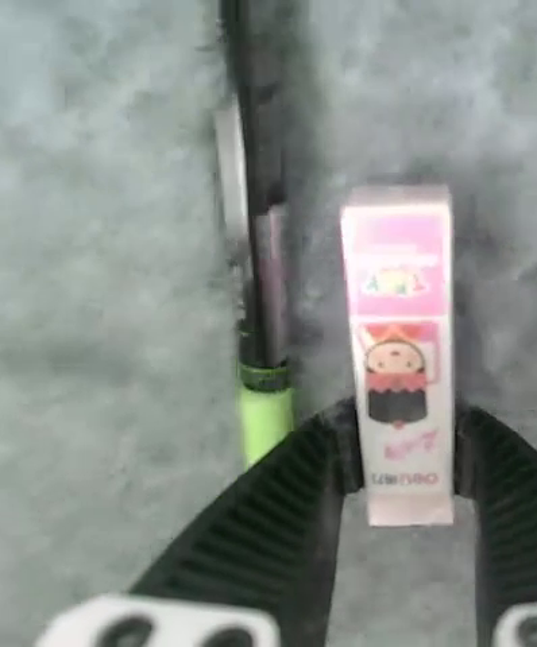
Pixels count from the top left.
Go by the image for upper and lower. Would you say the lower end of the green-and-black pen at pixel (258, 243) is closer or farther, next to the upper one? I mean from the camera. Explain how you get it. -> Ends: lower (268, 463); upper (246, 0)
Axis, upper to lower (right, down, forward): [0.04, 0.91, 0.42]
Result: Farther.
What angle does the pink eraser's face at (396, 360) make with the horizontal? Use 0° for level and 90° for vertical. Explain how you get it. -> Normal (right, down, forward): [-0.27, 0.53, -0.81]
Up: [-0.27, 0.44, -0.86]
Result: 6°.
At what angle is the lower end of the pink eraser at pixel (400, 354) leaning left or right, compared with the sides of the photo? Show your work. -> Ends: lower (411, 527); upper (389, 186)
Result: Right by 4°.
